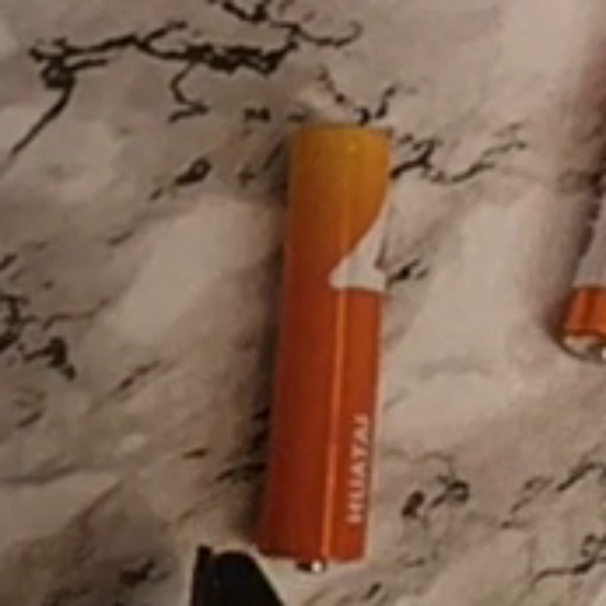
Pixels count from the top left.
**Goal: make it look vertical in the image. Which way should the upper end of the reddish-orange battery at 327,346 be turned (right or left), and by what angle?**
Turn it 4° left.

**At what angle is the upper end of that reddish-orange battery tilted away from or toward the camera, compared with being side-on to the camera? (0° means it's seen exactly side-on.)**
5° away.

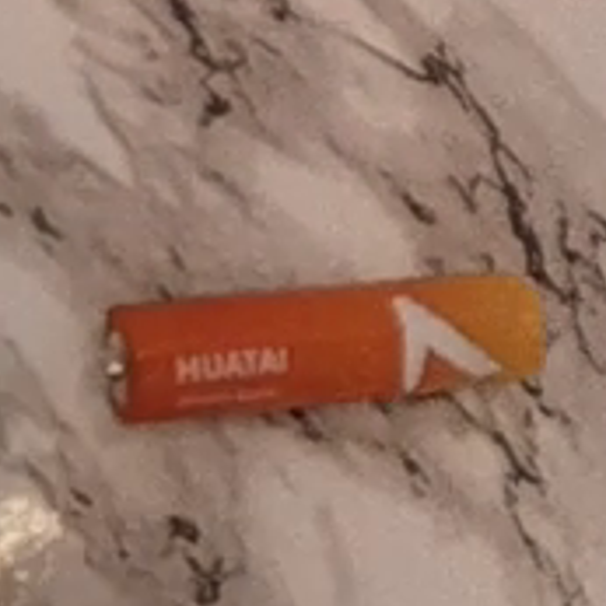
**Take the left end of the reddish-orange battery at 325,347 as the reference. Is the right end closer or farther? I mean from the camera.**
Farther.

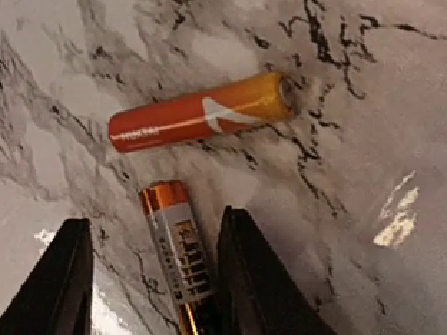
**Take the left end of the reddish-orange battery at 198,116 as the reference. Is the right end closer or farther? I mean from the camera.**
Closer.

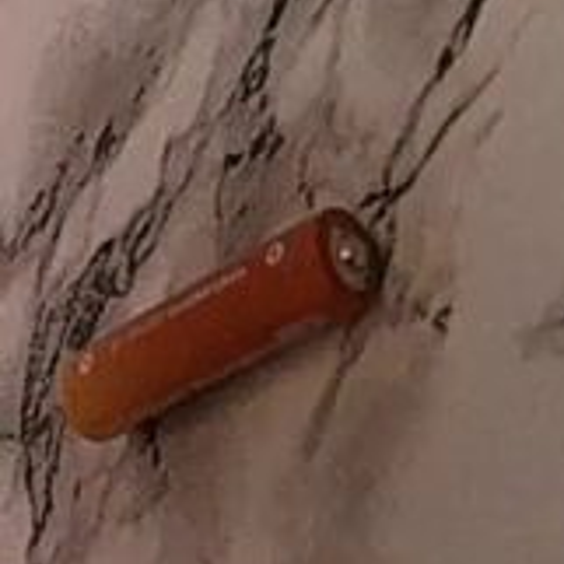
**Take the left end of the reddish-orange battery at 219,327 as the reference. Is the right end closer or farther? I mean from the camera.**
Closer.

